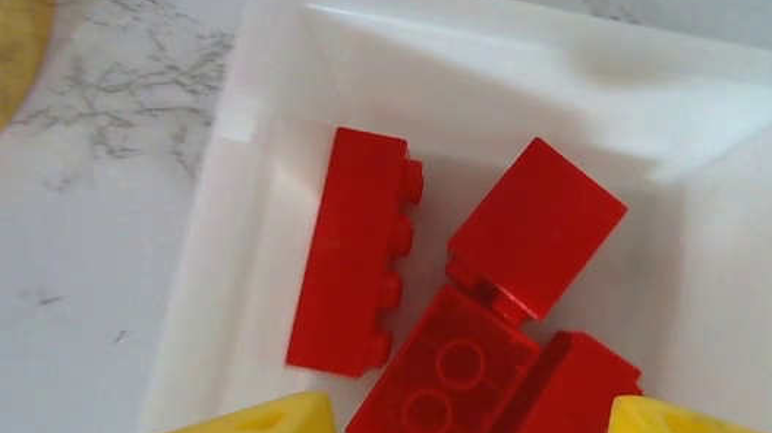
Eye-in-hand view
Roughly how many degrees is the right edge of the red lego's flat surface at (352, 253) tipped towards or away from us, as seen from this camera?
7 degrees towards us
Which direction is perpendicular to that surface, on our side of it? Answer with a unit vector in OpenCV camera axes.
(-0.07, -0.18, -0.98)
